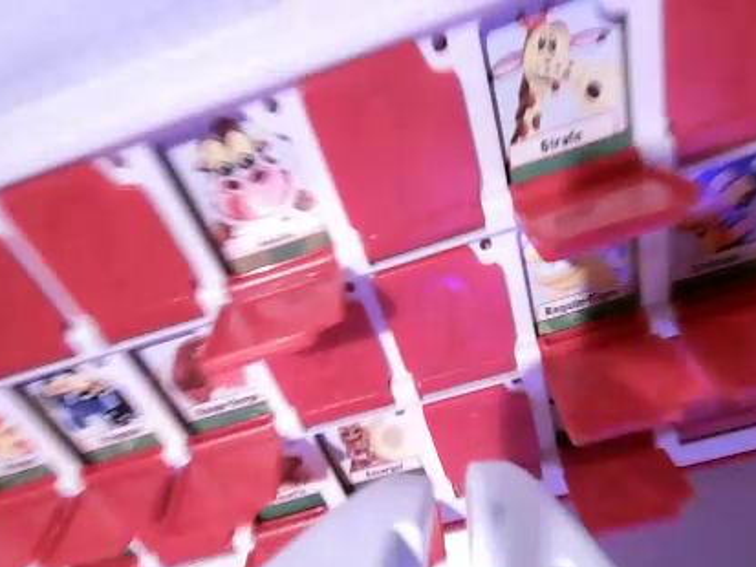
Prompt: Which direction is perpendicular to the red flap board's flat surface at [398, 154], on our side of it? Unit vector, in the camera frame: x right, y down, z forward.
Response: (0.06, 0.47, -0.88)

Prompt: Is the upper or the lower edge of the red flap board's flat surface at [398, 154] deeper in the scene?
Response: Lower

